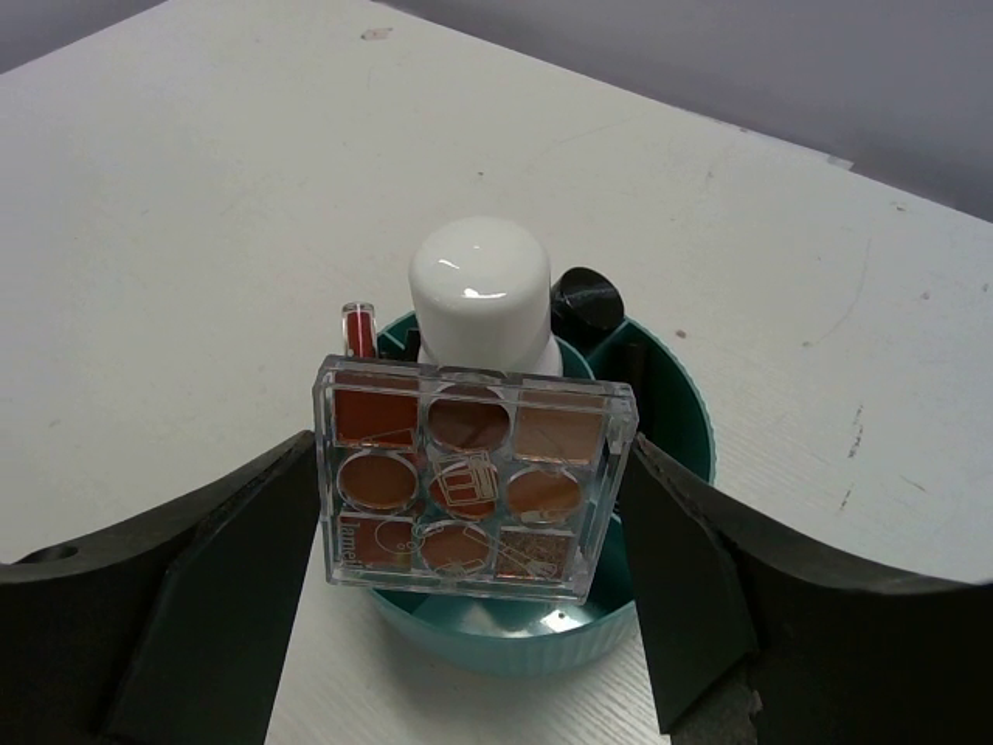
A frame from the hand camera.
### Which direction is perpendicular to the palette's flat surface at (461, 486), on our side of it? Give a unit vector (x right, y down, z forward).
[-0.01, 0.43, -0.90]

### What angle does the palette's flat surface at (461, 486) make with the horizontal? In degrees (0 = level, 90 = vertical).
62 degrees

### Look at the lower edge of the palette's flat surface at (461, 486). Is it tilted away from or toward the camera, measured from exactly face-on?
Away from the camera

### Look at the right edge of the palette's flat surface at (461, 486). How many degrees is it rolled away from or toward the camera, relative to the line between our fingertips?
0 degrees

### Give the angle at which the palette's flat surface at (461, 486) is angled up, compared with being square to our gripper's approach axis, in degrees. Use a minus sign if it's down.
24

